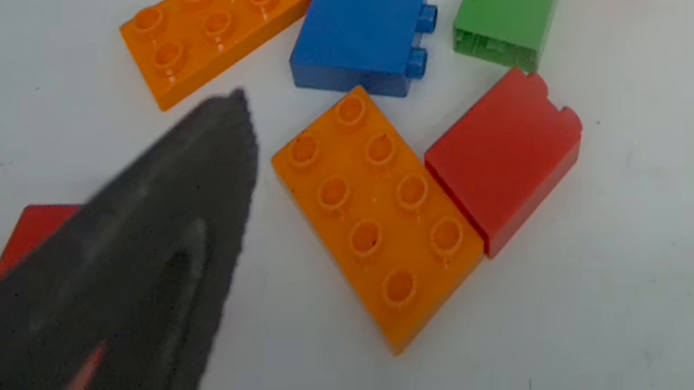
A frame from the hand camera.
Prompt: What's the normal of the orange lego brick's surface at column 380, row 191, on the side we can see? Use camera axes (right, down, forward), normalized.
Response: (-0.20, -0.35, -0.92)

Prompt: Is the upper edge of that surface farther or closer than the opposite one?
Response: Farther

